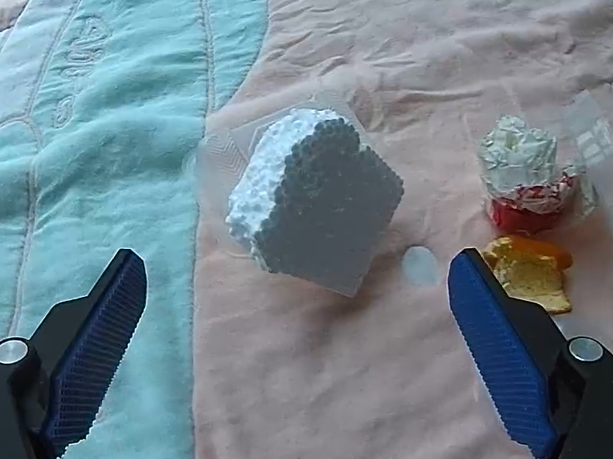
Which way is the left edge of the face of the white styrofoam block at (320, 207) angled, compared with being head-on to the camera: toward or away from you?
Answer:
toward
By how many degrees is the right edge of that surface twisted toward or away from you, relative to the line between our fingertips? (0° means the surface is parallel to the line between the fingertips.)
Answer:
32 degrees away
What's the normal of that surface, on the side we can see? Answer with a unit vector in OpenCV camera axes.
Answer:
[0.56, 0.22, -0.80]
